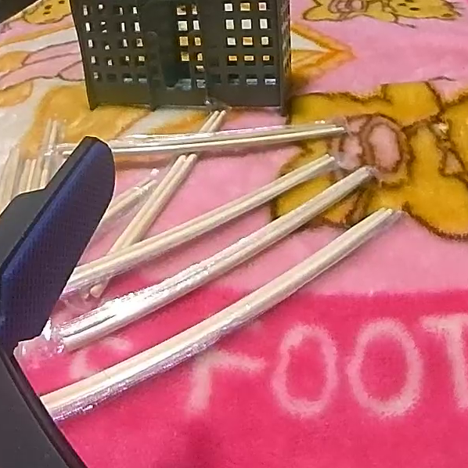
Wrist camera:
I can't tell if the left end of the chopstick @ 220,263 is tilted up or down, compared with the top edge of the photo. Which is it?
Down
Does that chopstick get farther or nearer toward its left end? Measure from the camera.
Nearer
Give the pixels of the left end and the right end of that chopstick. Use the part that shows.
61,340 and 373,169
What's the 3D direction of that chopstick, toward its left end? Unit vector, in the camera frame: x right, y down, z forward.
(-0.80, 0.46, -0.38)
